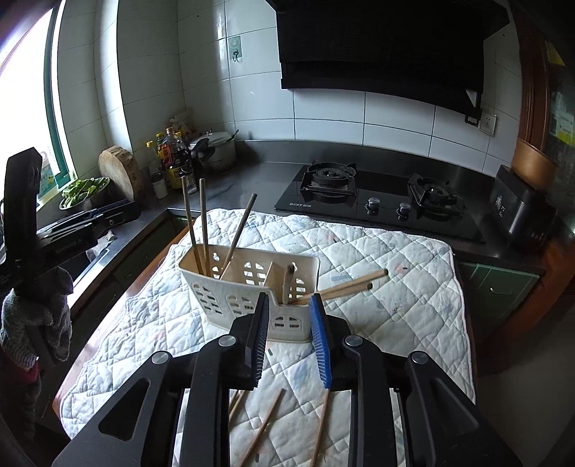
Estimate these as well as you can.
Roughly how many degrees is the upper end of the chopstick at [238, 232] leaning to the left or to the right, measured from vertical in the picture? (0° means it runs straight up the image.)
22° to the right.
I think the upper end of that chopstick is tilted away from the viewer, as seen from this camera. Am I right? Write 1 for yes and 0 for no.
0
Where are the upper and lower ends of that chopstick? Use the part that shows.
[255, 193] and [223, 272]
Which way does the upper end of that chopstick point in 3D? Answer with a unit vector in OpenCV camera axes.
x=0.43, y=-0.84, z=-0.33
